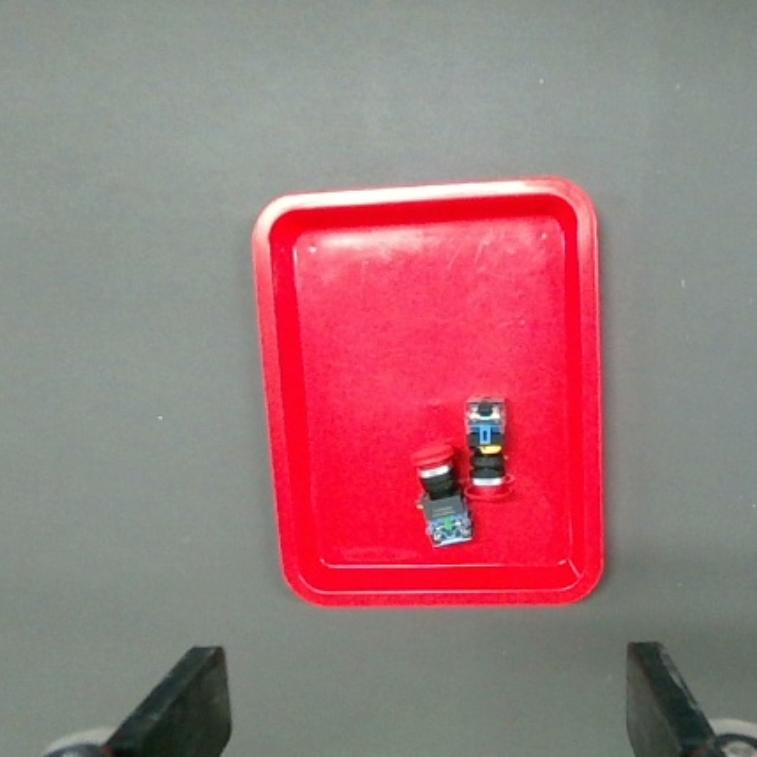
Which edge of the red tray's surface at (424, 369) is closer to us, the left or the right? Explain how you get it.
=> Normal (right, down, forward): [-0.22, 0.08, -0.97]
Result: The right edge.
